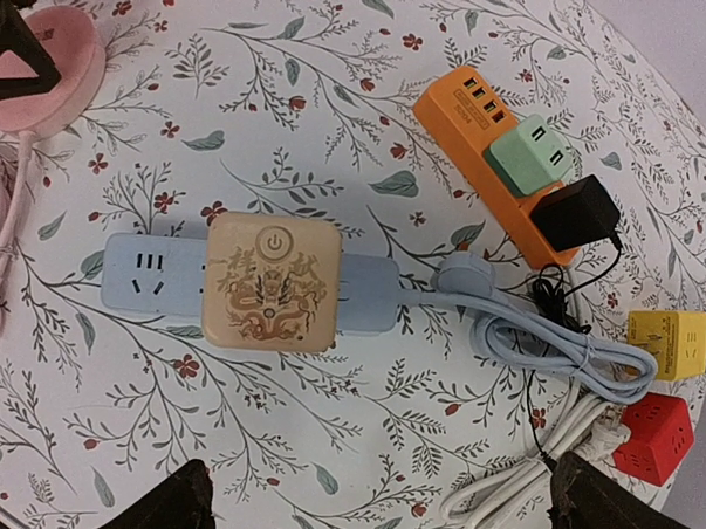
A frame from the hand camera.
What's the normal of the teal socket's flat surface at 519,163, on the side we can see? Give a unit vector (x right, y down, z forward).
x=-0.73, y=0.64, z=-0.24
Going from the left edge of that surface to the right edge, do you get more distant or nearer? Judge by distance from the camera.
nearer
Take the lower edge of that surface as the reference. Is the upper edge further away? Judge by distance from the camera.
no
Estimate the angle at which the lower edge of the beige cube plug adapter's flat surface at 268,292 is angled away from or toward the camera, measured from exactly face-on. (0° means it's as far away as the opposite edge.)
1° toward the camera
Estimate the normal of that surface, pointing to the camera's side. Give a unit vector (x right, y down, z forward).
x=0.21, y=-0.08, z=-0.97
